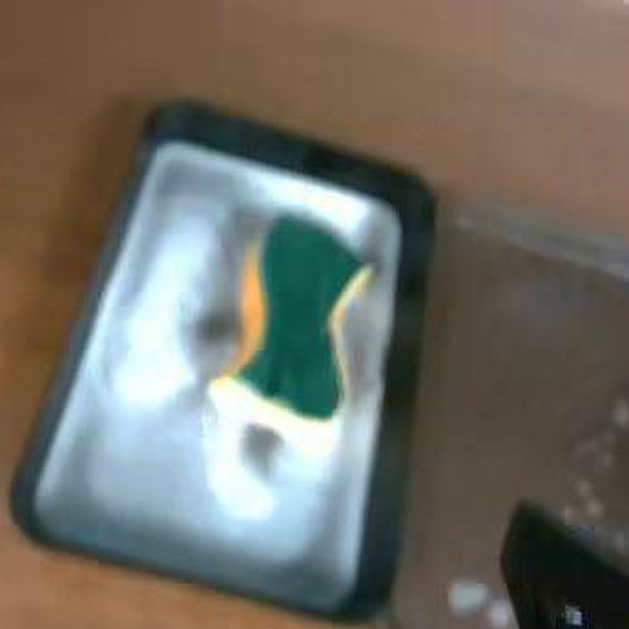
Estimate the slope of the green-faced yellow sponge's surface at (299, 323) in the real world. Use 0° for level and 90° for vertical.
1 degree
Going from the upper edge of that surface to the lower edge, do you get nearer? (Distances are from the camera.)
yep
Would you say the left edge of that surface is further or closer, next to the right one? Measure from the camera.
closer
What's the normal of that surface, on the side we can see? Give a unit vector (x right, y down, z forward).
(0.31, -0.39, -0.87)
